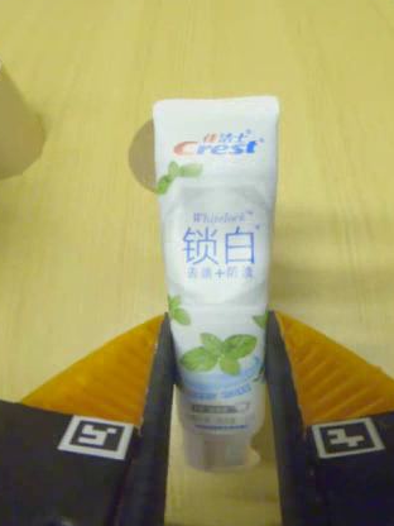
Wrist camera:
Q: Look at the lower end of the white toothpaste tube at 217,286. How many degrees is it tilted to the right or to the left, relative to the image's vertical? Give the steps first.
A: Ends: lower 225,469; upper 212,97
Result: To the right by 2 degrees
